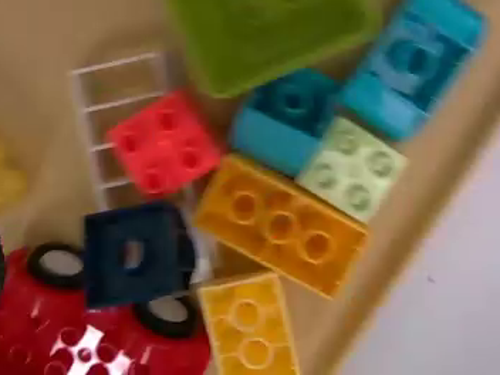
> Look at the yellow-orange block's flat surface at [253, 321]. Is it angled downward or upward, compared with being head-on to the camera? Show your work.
Normal (right, down, forward): (-0.03, 0.29, -0.96)
Result: Down
